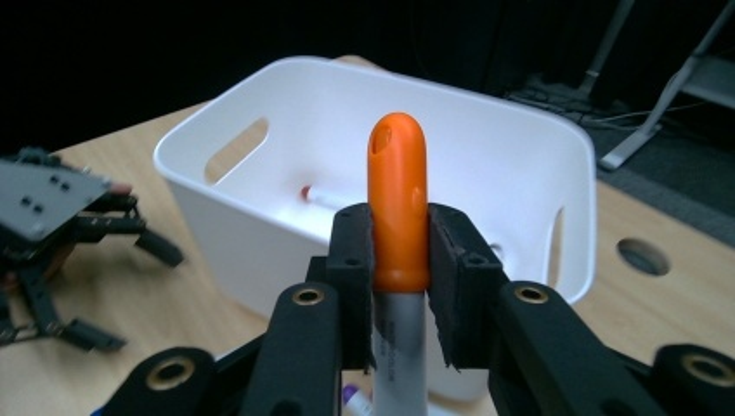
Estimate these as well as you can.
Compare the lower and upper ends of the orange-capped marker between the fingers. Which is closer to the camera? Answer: the lower end
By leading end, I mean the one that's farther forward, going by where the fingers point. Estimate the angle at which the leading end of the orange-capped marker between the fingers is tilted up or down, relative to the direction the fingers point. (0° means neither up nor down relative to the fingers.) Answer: up by 65 degrees
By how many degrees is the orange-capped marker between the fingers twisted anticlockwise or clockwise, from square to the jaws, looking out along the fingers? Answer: 0 degrees
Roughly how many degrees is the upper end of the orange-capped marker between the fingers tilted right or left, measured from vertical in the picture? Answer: left by 1 degree
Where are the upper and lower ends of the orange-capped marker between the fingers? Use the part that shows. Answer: column 399, row 113 and column 401, row 292
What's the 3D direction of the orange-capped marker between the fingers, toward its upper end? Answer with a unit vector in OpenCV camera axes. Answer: x=0.00, y=-0.99, z=0.14
